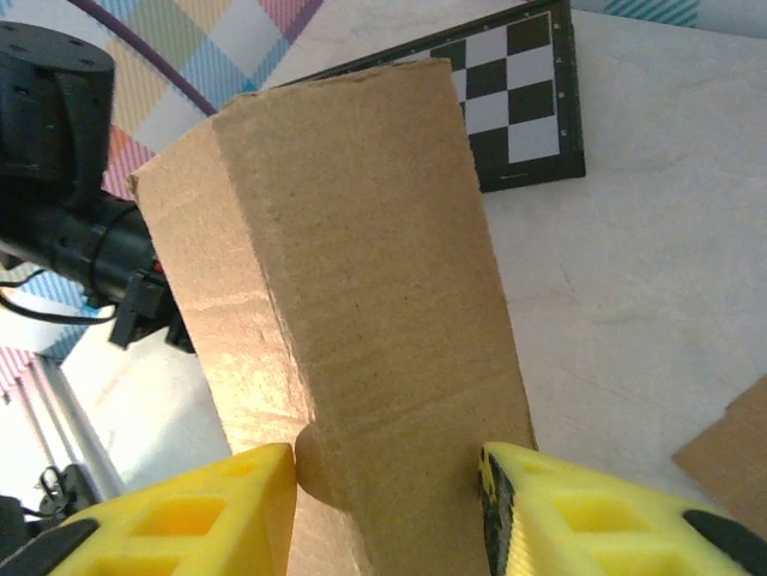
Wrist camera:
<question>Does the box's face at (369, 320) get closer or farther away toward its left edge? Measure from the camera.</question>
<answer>closer</answer>
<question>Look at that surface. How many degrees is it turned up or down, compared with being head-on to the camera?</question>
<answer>down by 3°</answer>
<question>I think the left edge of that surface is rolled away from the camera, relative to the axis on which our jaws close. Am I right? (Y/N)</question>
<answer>N</answer>
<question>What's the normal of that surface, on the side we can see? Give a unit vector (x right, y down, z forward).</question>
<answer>(0.50, -0.01, -0.86)</answer>
